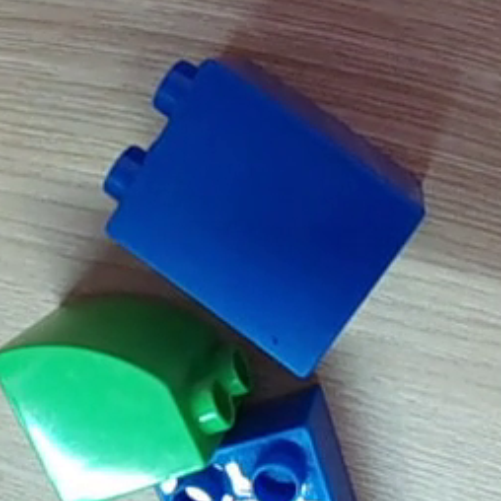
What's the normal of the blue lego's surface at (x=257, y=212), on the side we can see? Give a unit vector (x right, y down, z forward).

x=-0.18, y=0.21, z=-0.96

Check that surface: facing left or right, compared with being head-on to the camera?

Left

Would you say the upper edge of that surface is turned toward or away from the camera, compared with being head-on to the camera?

Toward the camera

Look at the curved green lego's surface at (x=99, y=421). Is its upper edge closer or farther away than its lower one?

Closer

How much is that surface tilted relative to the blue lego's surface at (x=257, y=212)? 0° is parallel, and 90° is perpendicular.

0 deg

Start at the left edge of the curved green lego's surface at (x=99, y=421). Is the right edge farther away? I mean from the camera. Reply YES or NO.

NO

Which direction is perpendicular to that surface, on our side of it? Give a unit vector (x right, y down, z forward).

x=-0.19, y=0.20, z=-0.96

